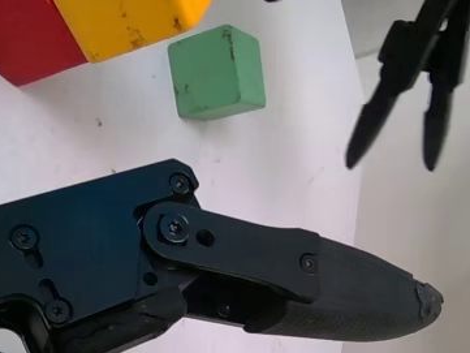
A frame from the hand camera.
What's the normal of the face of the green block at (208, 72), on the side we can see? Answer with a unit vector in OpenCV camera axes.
(-0.38, 0.05, -0.92)
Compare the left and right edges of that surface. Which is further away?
left
